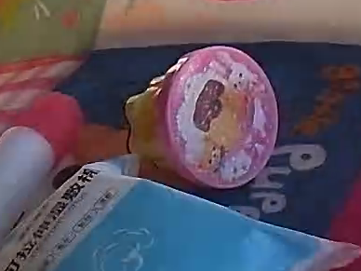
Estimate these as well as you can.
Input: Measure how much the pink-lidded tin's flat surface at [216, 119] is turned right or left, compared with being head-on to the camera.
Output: 42 degrees right
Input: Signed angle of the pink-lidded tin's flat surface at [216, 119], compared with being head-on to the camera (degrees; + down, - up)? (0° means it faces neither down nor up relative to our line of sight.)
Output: -10
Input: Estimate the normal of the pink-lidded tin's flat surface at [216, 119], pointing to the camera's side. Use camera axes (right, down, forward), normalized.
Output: x=0.62, y=-0.12, z=-0.77
